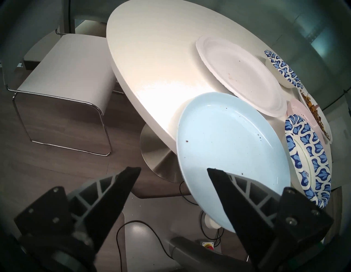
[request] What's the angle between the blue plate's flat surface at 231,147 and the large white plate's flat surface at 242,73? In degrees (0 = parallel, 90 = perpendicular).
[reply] 2°
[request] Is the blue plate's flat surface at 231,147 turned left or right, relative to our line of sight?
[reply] Right
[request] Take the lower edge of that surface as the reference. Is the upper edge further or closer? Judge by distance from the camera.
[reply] Further
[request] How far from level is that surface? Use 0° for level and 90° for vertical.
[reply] 1°
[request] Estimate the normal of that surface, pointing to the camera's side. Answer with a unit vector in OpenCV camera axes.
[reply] [0.35, -0.41, -0.84]
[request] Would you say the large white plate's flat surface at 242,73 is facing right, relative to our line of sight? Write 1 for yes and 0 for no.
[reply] 1
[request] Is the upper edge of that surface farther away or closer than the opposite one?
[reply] Farther away
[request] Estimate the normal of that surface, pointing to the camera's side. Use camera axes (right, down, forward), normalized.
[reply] [0.36, -0.39, -0.85]
